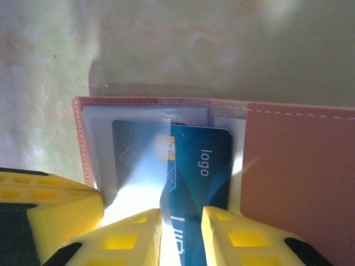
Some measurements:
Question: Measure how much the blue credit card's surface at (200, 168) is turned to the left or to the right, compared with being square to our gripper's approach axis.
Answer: to the left by 28 degrees

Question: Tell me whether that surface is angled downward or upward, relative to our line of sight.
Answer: downward

